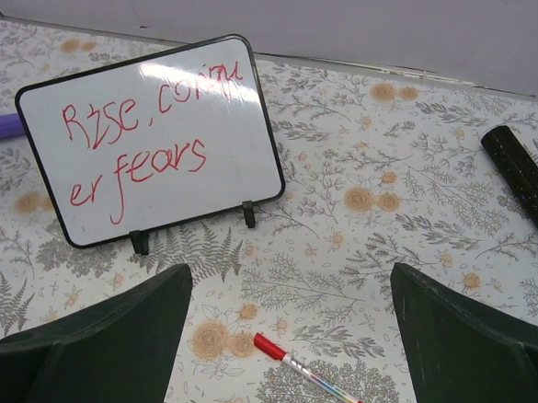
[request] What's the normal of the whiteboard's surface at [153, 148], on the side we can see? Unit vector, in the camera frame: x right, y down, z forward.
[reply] [-0.02, 0.12, -0.99]
